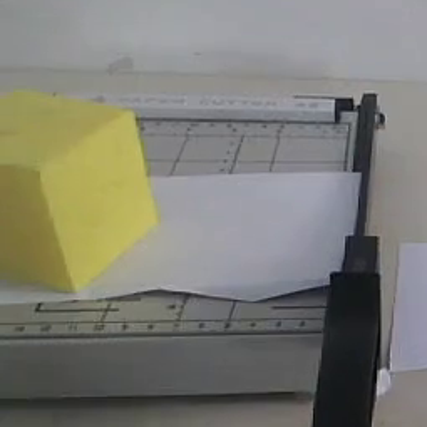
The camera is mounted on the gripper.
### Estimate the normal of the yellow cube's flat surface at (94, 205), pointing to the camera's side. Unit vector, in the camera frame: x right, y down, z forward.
(0.85, 0.15, -0.50)

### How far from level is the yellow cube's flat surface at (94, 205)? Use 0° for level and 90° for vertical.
89 degrees

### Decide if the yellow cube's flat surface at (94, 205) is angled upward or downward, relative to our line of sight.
Down

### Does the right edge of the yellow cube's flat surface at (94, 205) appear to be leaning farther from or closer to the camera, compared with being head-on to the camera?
Farther

